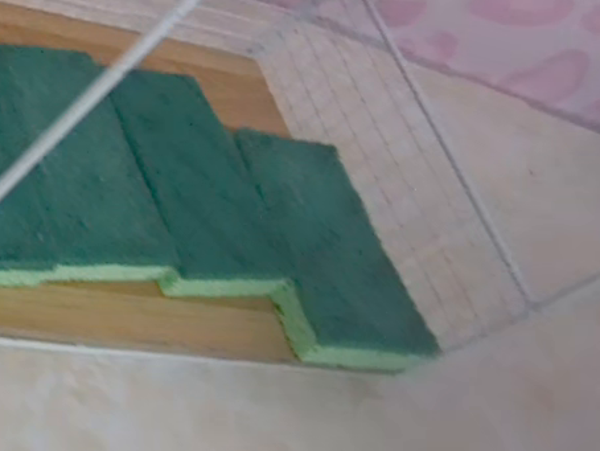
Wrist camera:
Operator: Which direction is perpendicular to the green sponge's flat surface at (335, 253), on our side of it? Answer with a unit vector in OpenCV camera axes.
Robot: (0.67, -0.51, -0.54)
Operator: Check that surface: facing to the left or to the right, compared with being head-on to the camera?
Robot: to the right
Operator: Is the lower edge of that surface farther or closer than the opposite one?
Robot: closer
